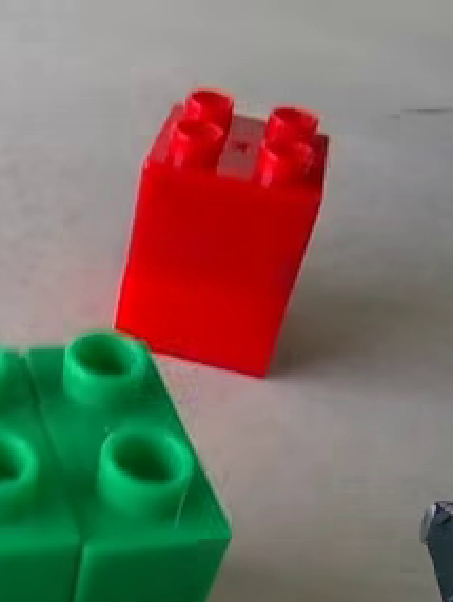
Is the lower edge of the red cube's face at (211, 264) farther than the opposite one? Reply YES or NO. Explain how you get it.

Normal (right, down, forward): [-0.11, 0.43, -0.90]
Result: YES

